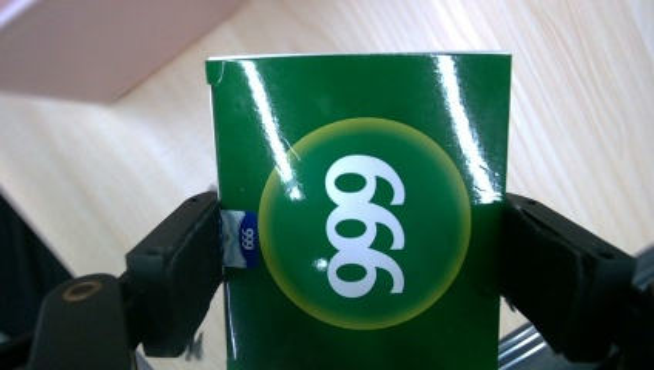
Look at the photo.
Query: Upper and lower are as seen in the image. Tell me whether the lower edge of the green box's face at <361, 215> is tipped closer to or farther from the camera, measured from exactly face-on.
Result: farther from the camera
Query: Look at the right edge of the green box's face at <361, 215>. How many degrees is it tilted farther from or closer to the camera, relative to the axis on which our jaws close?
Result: 3 degrees closer to the camera
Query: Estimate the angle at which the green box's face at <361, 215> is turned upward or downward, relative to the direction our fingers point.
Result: 10 degrees upward
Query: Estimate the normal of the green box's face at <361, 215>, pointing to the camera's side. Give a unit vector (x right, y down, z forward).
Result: x=-0.04, y=0.13, z=-0.99
